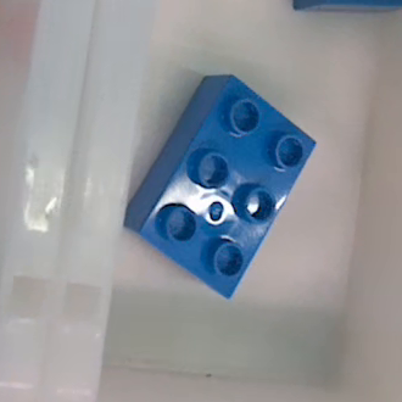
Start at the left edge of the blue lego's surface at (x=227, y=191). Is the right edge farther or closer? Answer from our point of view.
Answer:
farther
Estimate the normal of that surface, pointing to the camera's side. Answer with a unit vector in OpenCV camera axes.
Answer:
[0.37, 0.08, -0.93]
